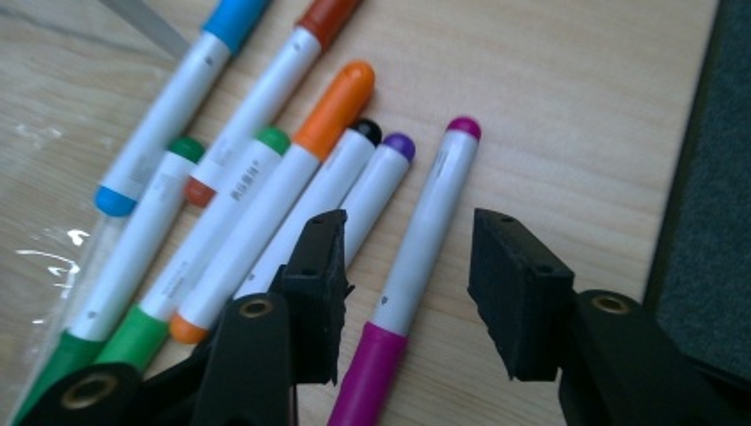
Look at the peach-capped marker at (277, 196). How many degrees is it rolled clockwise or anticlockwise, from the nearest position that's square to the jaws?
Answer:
34° clockwise
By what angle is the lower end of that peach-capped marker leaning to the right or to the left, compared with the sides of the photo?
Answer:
34° to the left
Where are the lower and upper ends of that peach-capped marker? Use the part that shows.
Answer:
(180, 341) and (367, 63)
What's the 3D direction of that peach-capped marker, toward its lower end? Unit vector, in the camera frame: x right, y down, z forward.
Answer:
(-0.52, 0.84, -0.15)
